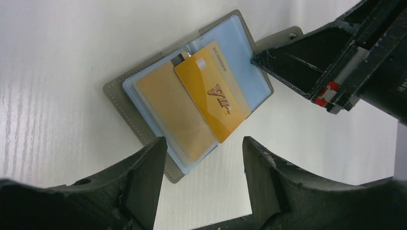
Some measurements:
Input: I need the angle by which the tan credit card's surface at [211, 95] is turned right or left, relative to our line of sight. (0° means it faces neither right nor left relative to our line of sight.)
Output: 34 degrees right
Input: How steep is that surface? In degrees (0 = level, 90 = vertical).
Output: 2 degrees
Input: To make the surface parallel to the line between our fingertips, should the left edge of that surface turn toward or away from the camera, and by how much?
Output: Turn it 33 degrees away from the camera
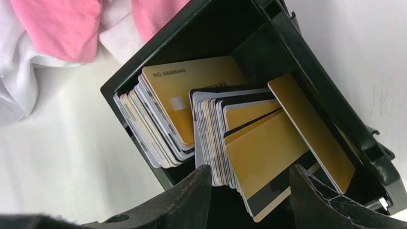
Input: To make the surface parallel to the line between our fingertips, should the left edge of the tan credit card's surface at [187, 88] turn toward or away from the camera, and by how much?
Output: Turn it 41 degrees away from the camera
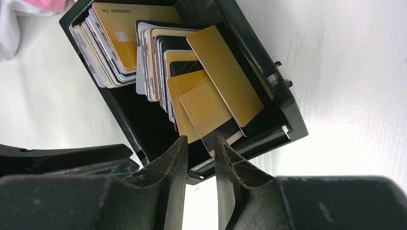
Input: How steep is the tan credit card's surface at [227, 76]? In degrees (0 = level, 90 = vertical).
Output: 47 degrees
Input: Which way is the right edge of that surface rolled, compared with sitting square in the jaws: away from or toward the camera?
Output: Away
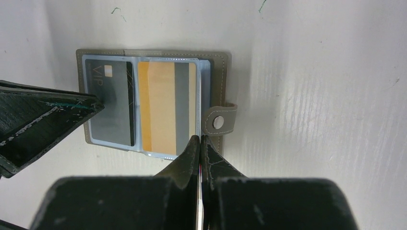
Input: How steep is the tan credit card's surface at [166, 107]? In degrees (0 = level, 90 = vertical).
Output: 2 degrees
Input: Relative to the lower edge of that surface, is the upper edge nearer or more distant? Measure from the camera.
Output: Nearer
